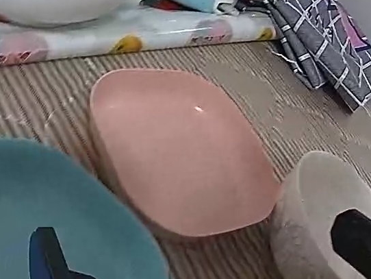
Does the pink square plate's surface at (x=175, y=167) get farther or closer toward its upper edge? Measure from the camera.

Farther.

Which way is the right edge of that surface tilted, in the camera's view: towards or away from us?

Away from us.

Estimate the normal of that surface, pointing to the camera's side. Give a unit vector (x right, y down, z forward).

(0.48, -0.62, -0.61)

